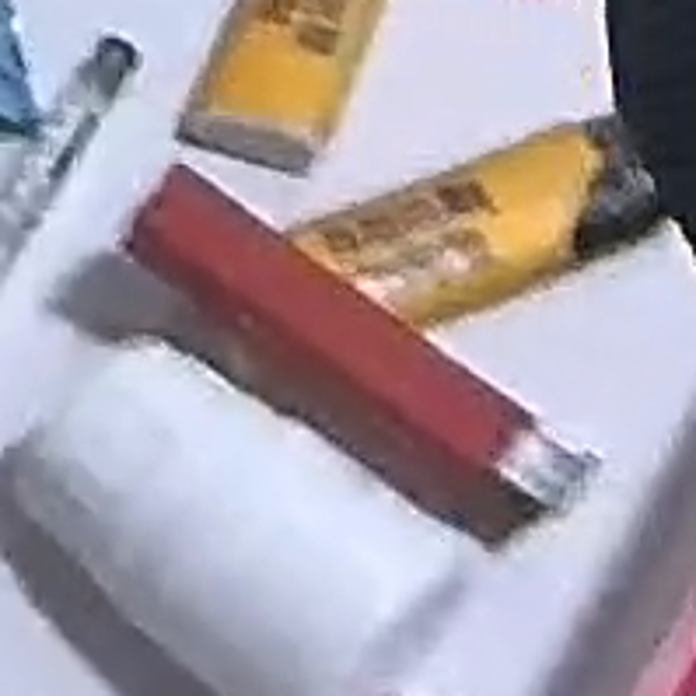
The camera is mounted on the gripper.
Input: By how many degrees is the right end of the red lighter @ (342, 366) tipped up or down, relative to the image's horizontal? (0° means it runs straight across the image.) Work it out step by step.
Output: Ends: right (548, 519); left (137, 208)
Result: Down by 37°.
